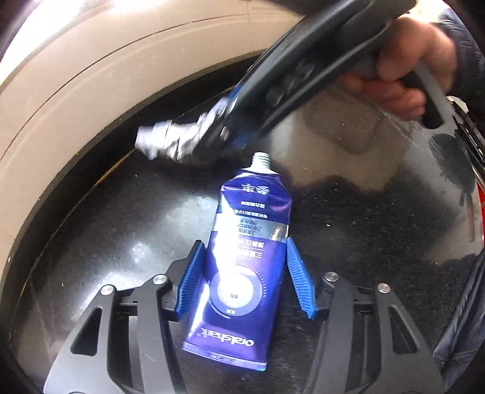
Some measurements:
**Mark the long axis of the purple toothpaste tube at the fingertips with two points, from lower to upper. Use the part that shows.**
225,366 and 262,152

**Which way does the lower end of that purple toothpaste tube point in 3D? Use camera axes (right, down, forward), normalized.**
(-0.17, 0.89, -0.43)

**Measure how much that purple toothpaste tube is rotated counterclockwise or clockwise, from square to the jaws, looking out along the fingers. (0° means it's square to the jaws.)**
13 degrees clockwise.

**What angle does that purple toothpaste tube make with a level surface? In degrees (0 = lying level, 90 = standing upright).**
4 degrees.

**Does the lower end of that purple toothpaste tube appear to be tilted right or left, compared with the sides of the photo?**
Left.

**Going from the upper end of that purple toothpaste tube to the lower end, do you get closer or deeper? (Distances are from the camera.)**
Closer.

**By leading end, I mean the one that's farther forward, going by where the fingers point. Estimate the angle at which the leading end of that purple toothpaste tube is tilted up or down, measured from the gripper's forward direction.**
49 degrees up.

